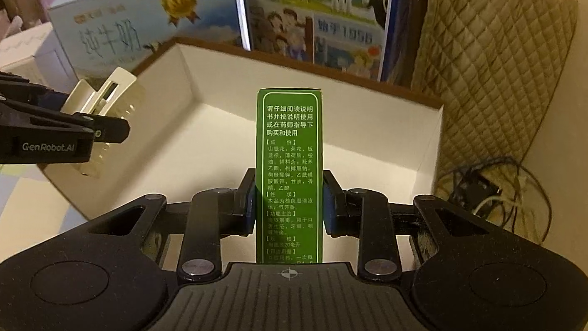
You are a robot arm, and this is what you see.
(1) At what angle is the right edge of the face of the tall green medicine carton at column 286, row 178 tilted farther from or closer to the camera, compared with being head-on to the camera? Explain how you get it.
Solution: Normal (right, down, forward): [0.07, -0.03, -1.00]
Result: Farther from the camera by 3°.
